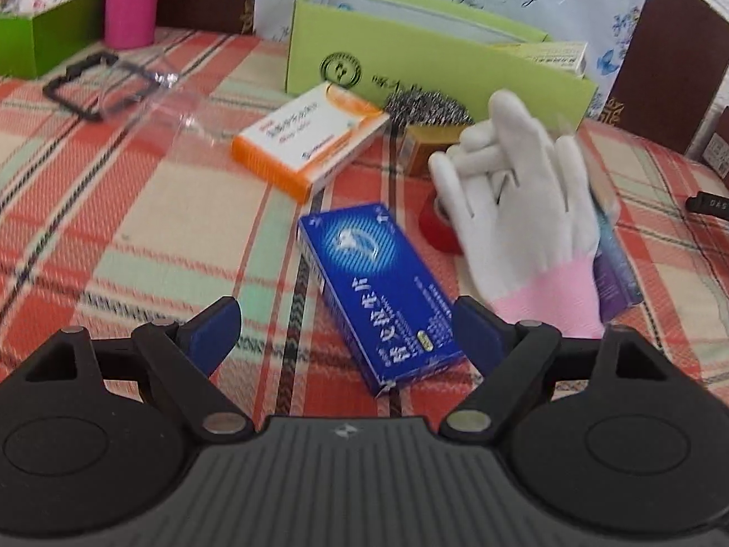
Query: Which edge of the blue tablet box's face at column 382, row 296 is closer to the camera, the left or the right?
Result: the left edge
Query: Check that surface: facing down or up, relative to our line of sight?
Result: up
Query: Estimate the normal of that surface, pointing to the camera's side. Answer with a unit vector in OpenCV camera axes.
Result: (0.17, -0.61, -0.77)
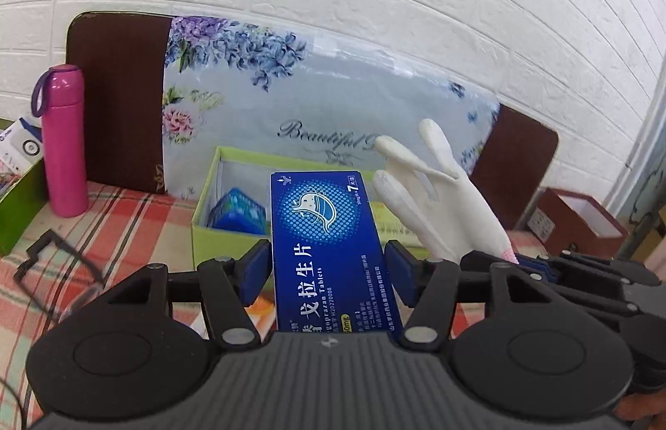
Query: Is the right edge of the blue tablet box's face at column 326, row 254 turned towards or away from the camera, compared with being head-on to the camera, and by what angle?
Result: away from the camera by 5 degrees
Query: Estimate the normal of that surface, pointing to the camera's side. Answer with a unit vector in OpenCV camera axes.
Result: (0.09, -0.56, -0.83)
